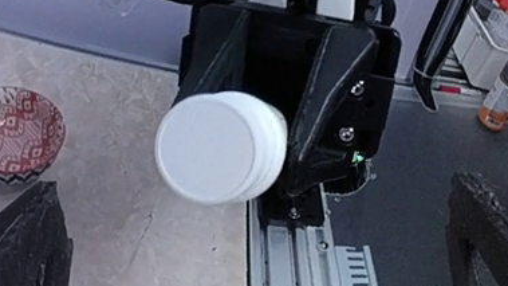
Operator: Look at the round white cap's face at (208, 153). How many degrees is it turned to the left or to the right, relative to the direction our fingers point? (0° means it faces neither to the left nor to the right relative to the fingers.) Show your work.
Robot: Normal (right, down, forward): (-0.19, 0.10, -0.98)
Fingers: (-0.01, -0.72, 0.69)
Result: left by 14 deg
